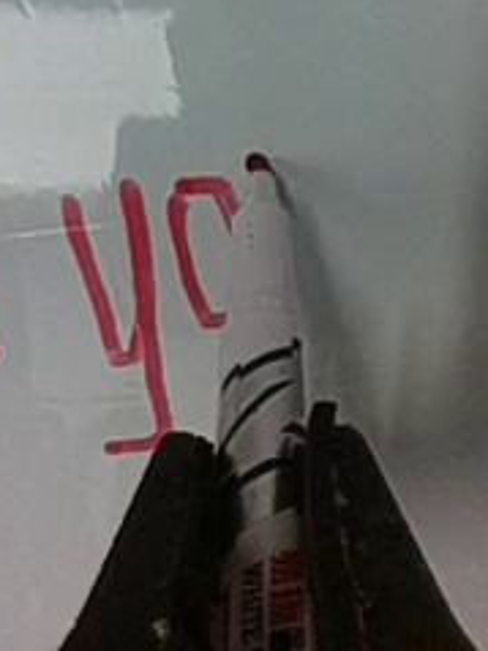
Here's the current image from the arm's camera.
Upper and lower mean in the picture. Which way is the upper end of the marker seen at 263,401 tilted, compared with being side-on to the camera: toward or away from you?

away

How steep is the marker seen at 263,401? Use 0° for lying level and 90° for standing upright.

27°

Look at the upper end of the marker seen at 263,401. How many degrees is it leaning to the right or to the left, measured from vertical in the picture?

0°

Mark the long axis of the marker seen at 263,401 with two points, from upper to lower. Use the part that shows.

264,153 and 262,649

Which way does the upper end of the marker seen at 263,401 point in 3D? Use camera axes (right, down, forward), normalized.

x=0.02, y=-0.56, z=0.83

